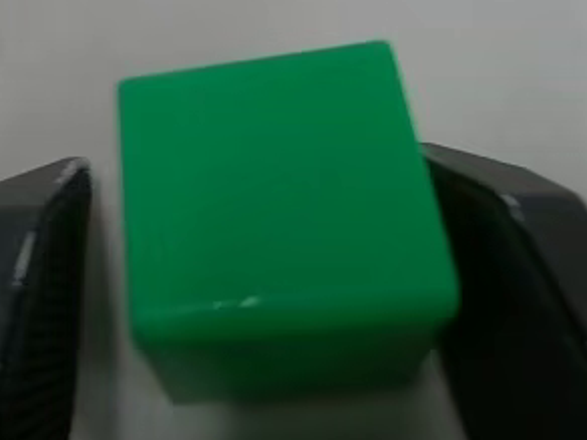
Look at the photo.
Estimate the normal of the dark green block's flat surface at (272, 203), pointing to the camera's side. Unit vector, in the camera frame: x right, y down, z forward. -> (0.02, -0.41, -0.91)
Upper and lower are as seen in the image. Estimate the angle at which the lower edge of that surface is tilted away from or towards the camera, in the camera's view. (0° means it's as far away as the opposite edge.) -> towards by 25 degrees
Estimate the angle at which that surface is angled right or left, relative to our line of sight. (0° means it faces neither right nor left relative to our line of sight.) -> 0 degrees
